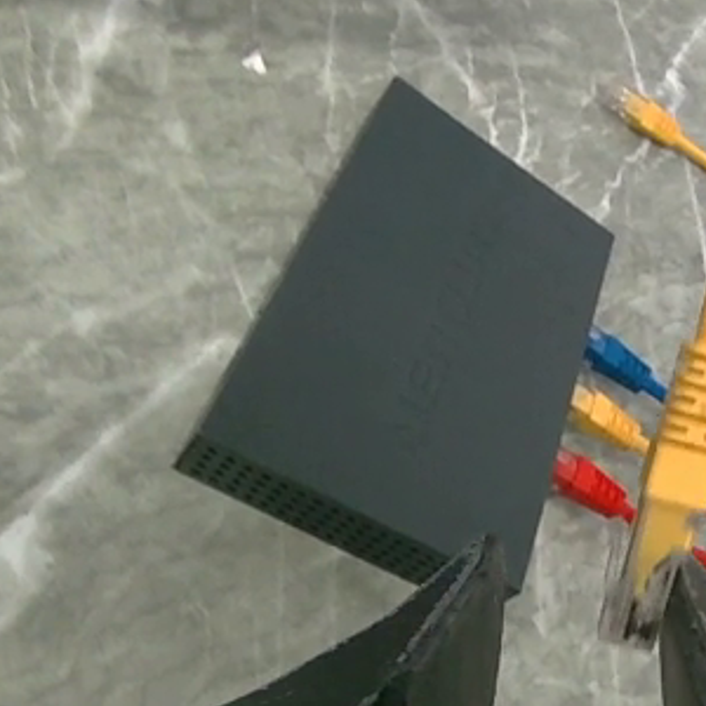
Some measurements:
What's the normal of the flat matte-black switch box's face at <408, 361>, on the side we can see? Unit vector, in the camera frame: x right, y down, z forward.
[0.40, -0.45, -0.80]

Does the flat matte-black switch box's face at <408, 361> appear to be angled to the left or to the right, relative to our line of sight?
Right

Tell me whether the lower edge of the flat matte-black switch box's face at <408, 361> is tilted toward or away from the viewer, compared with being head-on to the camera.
Toward

